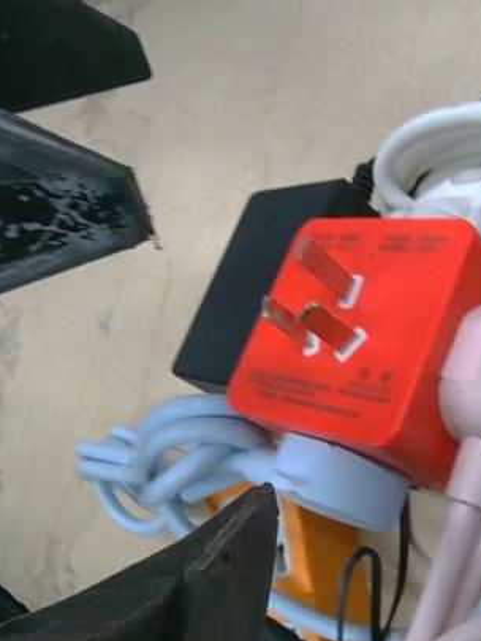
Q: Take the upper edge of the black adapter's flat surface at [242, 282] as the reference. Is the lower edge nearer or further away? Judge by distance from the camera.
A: Nearer.
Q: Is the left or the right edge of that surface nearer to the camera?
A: Right.
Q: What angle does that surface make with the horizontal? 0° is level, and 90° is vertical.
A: 15 deg.
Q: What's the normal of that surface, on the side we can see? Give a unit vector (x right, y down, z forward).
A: (-0.70, -0.42, -0.58)
